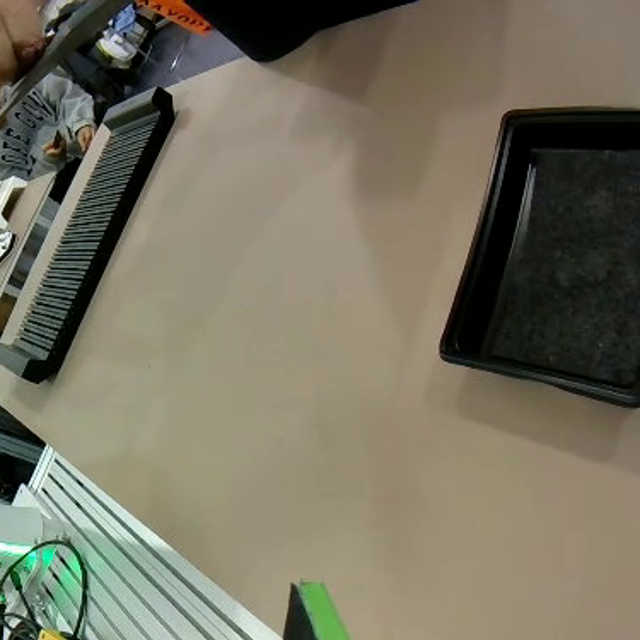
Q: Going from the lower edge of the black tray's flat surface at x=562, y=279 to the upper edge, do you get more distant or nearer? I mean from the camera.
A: more distant
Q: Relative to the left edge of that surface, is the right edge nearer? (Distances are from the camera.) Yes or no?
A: yes
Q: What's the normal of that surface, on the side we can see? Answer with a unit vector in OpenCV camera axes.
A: [-0.64, -0.43, -0.64]
